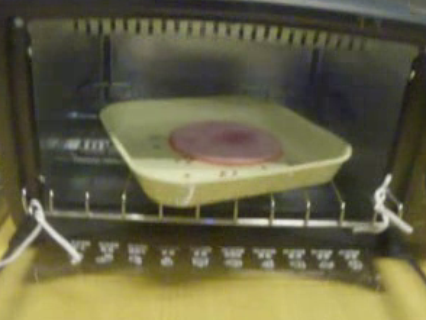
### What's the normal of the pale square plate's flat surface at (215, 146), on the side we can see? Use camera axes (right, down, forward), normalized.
x=0.01, y=-0.84, z=-0.54

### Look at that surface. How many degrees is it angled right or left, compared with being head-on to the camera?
Right by 2°.

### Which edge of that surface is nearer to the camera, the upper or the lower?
Lower.

